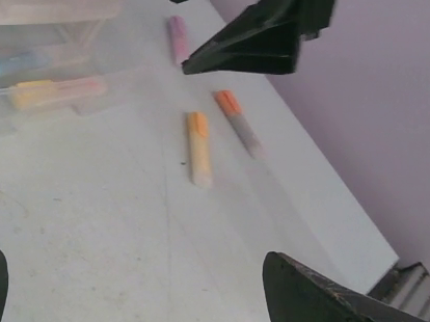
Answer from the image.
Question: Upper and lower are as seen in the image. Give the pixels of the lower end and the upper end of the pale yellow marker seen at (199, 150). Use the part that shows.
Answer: (202, 188) and (196, 111)

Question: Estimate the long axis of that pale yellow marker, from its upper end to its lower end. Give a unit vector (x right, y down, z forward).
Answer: [0.08, 0.77, -0.63]

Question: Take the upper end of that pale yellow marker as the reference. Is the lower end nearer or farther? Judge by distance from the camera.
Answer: nearer

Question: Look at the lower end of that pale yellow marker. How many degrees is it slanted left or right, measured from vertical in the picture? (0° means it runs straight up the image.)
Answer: 5 deg right

